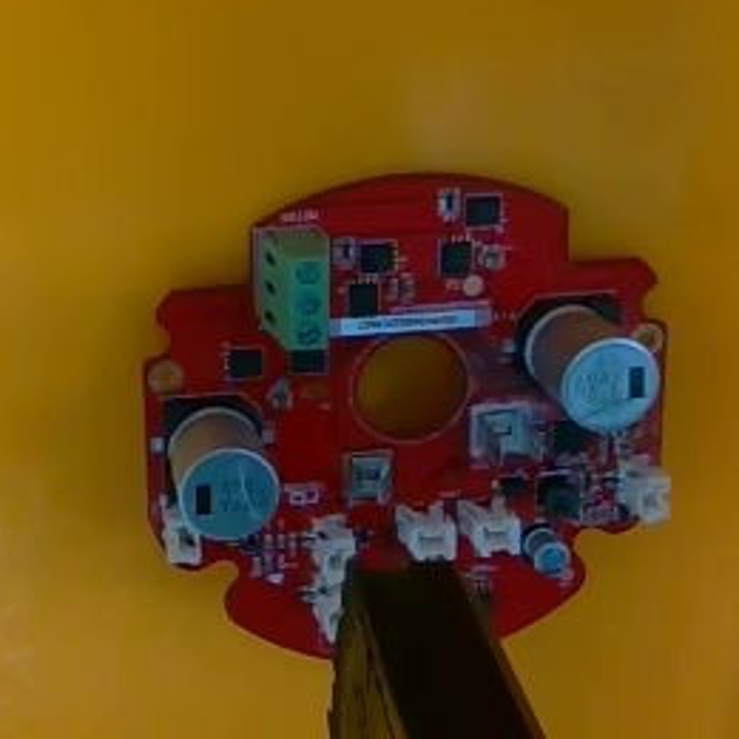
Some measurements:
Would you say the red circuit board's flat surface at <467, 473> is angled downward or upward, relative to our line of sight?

Downward

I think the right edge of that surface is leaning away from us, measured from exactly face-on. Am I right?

Yes

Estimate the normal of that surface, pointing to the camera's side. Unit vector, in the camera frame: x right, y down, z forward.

x=0.27, y=0.40, z=-0.88

